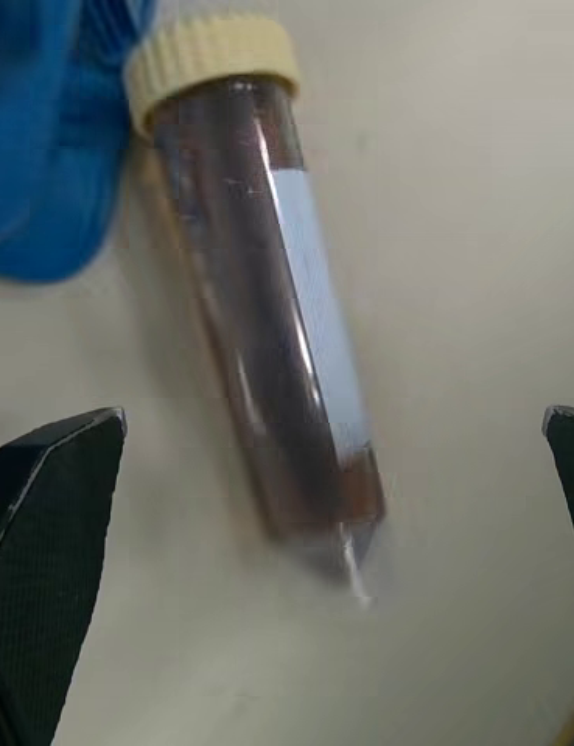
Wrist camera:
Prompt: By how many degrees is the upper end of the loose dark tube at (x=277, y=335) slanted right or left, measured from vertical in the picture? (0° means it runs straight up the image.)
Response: Left by 14 degrees

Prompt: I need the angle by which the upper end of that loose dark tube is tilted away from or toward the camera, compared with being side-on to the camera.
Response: Toward by 1 degree

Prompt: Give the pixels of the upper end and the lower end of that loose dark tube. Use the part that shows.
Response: (x=213, y=80) and (x=337, y=579)

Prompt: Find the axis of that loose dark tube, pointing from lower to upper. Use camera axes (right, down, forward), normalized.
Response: x=-0.24, y=-0.97, z=-0.07

